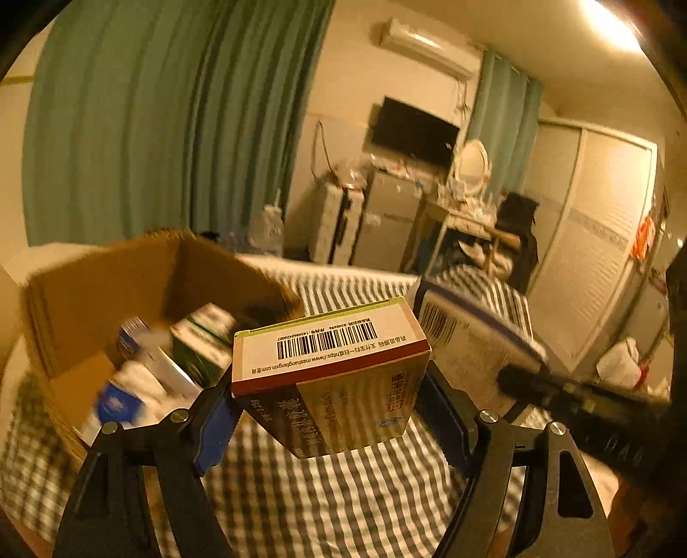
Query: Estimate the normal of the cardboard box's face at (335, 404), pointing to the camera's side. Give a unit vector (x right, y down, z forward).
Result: [0.21, 0.57, -0.80]
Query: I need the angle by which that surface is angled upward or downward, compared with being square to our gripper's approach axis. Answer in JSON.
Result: {"direction": "down", "degrees": 23}
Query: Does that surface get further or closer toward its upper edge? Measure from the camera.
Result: closer
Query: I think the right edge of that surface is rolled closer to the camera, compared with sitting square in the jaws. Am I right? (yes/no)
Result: no
